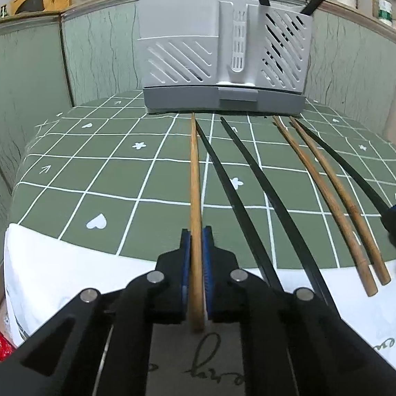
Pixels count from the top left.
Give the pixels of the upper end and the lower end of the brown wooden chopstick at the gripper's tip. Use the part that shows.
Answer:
(193,113) and (198,330)
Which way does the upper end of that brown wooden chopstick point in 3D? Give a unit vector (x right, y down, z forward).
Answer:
x=-0.02, y=-0.69, z=0.73
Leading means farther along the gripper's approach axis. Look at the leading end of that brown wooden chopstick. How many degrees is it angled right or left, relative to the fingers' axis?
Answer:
0 degrees
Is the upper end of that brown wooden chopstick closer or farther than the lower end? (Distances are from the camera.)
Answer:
farther
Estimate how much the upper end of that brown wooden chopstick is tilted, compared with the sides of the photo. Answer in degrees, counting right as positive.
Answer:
-1
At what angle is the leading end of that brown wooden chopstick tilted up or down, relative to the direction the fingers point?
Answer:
24 degrees up
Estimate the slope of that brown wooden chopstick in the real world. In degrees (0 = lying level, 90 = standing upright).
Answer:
1 degree
